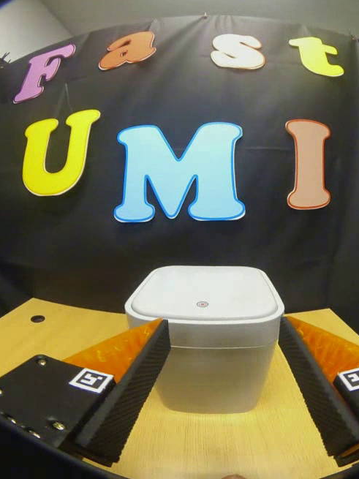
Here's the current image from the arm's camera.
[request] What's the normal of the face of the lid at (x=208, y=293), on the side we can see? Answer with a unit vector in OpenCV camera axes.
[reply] (-0.06, -0.97, -0.22)
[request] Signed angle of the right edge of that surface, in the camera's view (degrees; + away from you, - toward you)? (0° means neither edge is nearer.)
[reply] -5
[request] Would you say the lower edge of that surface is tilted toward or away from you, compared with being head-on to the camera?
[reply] toward me
